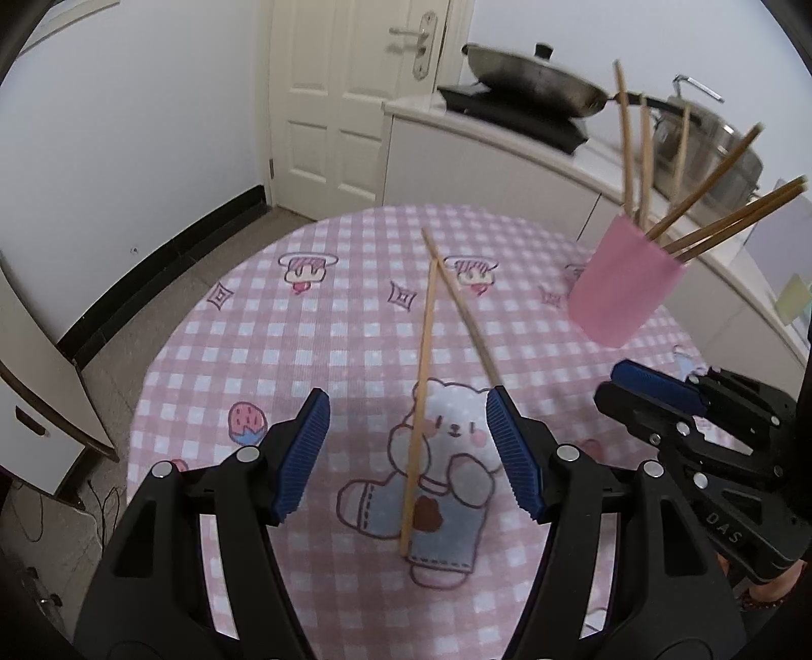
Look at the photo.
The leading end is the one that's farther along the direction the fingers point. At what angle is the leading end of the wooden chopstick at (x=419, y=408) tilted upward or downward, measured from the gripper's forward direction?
33° upward.
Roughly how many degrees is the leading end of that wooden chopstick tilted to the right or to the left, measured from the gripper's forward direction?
8° to the right.
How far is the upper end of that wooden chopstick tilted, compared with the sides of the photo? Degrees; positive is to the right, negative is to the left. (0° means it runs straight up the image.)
6
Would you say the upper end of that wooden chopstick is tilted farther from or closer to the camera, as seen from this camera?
Farther from the camera.
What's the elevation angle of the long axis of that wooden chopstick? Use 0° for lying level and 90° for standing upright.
0°.
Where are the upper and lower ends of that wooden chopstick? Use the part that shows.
(x=433, y=257) and (x=402, y=556)
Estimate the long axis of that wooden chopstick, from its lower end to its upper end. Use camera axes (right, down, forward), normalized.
x=0.11, y=-0.78, z=0.62
